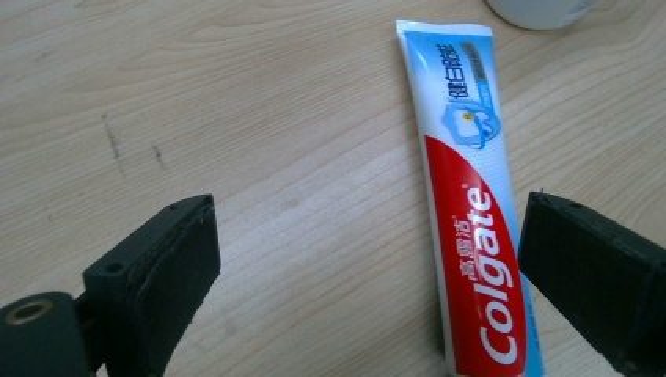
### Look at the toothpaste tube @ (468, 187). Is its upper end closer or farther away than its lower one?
Farther away

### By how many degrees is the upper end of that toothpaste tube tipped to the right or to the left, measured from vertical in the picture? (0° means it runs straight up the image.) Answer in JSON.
{"direction": "left", "degrees": 9}

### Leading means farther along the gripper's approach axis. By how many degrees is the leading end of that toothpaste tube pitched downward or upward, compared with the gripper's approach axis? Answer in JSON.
{"direction": "up", "degrees": 51}

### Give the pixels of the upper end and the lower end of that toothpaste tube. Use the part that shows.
(440, 7) and (497, 376)

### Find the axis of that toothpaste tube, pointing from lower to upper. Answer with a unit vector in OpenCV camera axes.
x=0.00, y=-0.93, z=0.37

